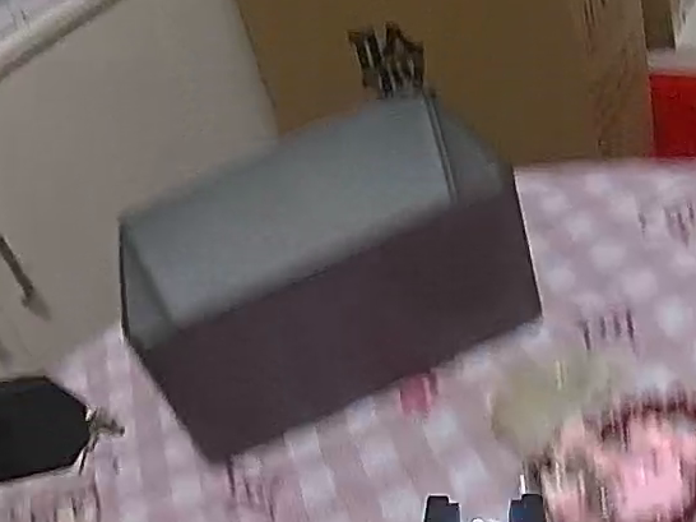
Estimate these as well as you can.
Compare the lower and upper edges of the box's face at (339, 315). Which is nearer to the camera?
the upper edge

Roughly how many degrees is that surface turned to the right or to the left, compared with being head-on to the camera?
to the right by 17 degrees

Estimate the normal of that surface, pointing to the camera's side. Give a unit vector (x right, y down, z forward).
(0.26, 0.48, -0.84)

